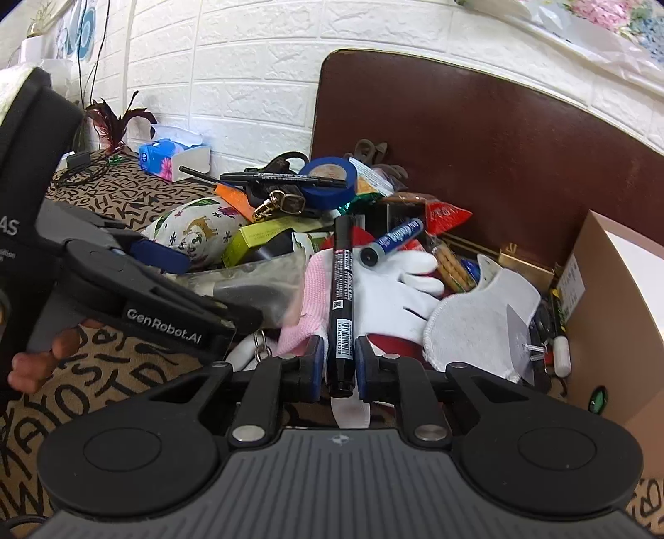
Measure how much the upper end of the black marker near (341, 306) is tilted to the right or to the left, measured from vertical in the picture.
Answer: right by 1 degree
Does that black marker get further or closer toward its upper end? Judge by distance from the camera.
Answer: further
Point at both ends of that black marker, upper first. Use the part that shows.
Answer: (343, 214) and (339, 397)
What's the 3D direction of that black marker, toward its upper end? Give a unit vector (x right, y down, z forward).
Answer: x=0.04, y=-0.63, z=0.78
